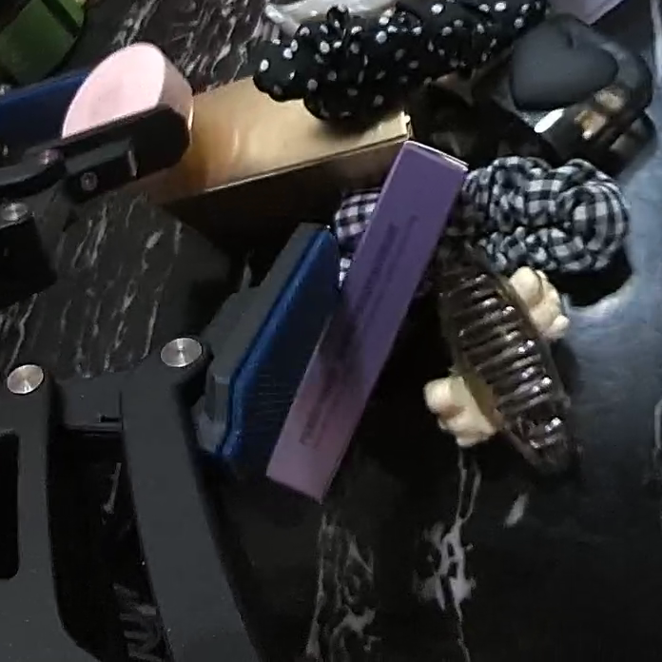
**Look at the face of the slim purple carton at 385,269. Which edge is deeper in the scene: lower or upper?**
The lower edge.

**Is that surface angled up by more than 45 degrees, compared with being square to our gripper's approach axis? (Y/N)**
N

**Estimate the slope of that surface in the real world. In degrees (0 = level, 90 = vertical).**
35 degrees.

